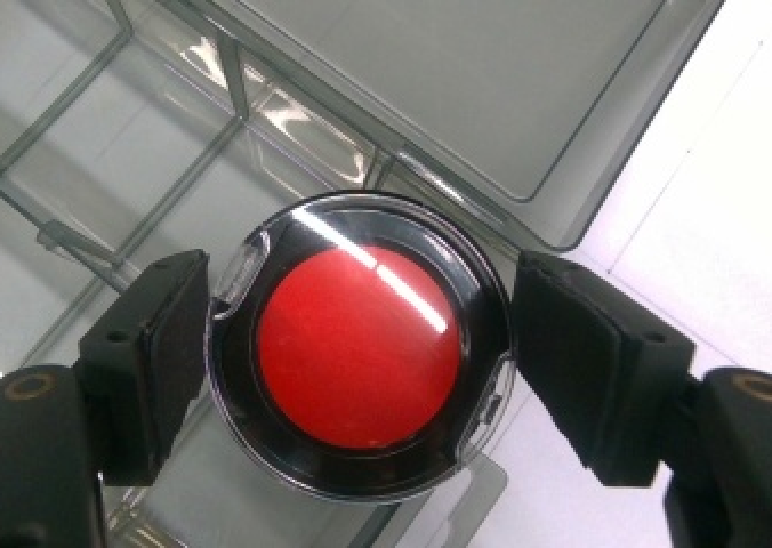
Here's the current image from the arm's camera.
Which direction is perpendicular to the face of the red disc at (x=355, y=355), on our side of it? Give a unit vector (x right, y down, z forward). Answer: [0.10, 0.01, -1.00]
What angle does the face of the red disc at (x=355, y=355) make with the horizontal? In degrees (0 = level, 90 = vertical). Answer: 10 degrees
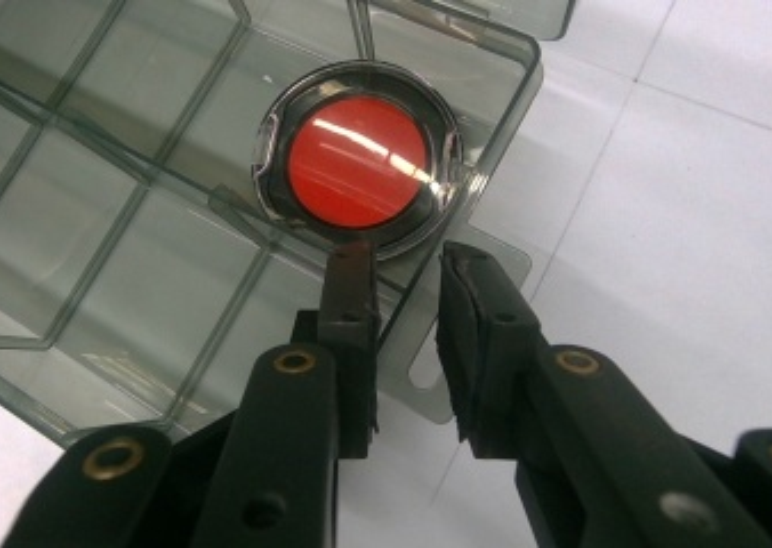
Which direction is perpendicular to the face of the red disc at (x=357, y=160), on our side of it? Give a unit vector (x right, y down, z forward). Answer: [-0.08, -0.18, -0.98]
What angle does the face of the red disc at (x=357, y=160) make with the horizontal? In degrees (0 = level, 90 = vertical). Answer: 1 degree
